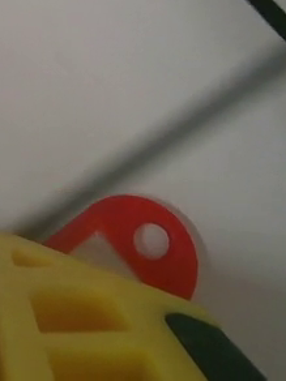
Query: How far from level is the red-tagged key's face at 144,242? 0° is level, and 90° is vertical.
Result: 2°
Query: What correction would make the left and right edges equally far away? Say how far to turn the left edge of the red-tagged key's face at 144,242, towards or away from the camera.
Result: Turn it away from the camera by 7°
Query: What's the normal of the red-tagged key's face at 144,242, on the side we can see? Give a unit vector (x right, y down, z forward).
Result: x=0.13, y=-0.03, z=-0.99
